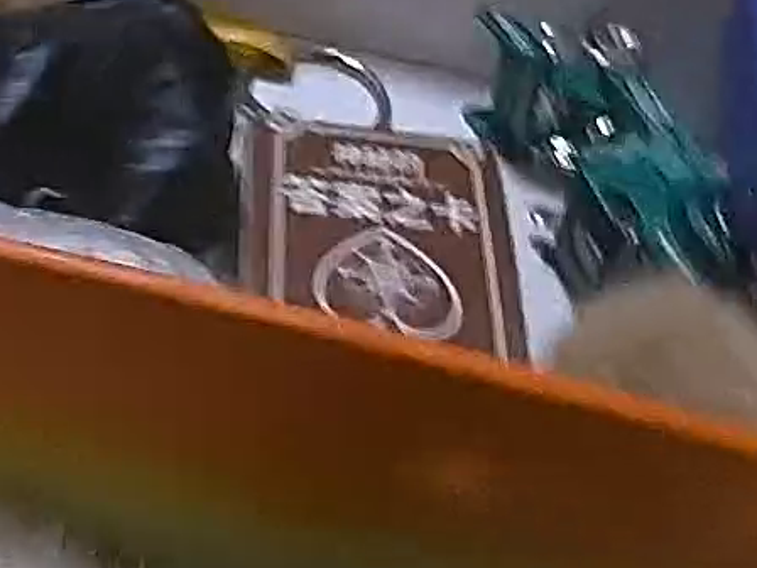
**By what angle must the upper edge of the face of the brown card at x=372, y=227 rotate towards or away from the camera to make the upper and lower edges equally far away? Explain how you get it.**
Normal (right, down, forward): [0.17, -0.64, -0.75]
Result: turn it 44° towards the camera

